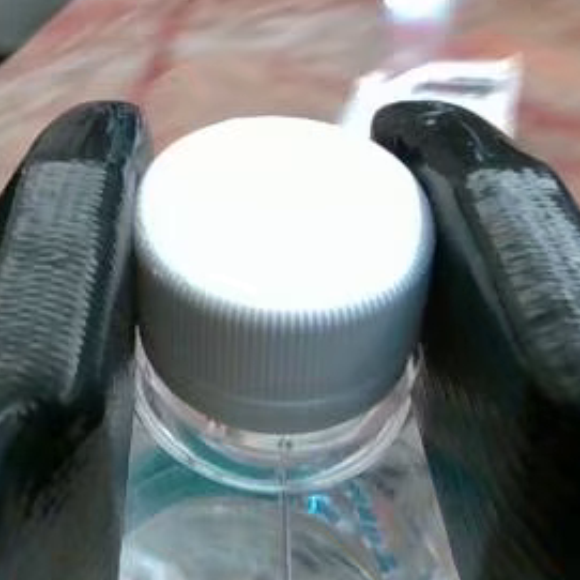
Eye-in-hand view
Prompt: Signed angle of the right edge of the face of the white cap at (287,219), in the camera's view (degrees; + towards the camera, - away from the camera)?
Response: 0

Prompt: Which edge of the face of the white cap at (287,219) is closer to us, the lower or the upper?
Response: lower

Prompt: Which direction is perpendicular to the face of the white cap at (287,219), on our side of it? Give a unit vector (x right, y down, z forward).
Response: [0.01, -0.71, -0.71]

